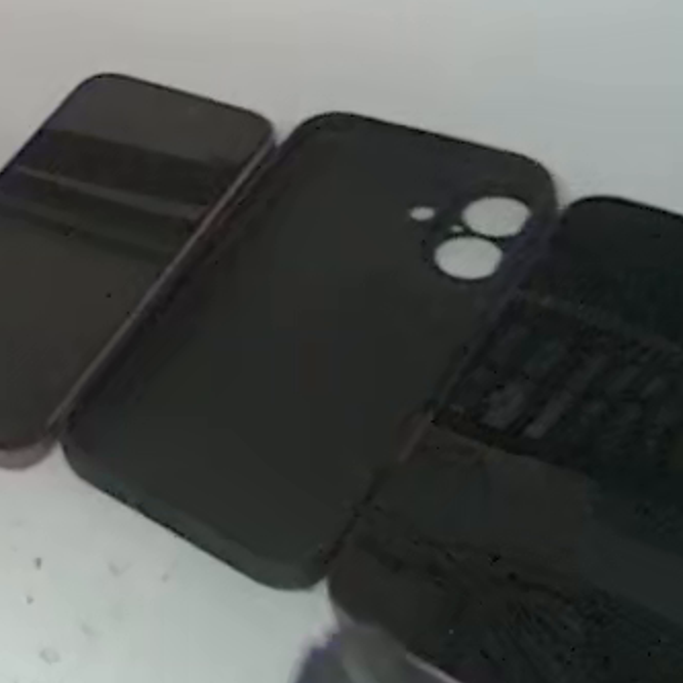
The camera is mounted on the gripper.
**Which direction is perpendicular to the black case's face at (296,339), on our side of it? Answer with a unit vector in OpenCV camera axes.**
(-0.05, -0.68, -0.73)

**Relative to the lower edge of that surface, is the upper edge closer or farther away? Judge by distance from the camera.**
Farther away

